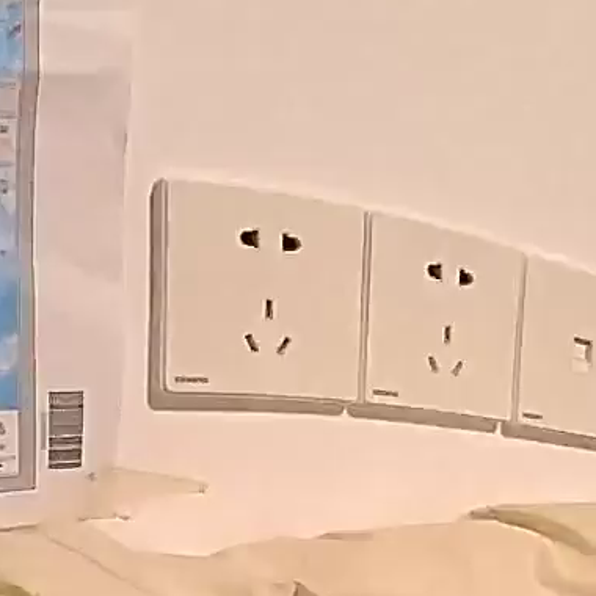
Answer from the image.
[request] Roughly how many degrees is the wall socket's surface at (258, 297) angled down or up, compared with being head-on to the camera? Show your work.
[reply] Normal (right, down, forward): (0.55, -0.03, -0.84)
Result: 2° up
